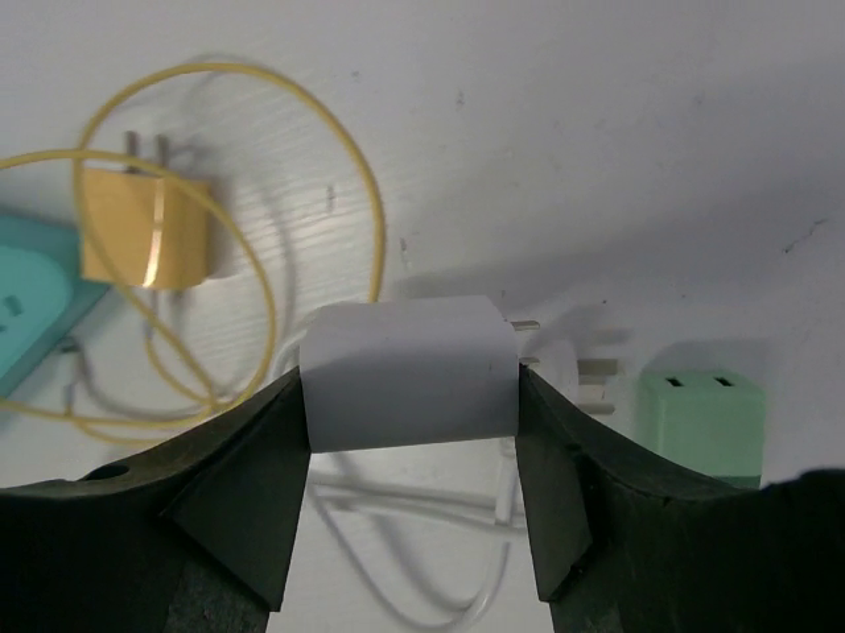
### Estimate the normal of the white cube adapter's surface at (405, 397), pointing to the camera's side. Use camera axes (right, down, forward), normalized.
[0.05, 0.17, -0.98]

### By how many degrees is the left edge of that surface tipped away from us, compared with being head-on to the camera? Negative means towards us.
-1

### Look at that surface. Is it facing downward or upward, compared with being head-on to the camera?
downward

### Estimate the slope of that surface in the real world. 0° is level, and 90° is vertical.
11°

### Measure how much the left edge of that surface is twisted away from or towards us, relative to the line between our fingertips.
towards us by 5°

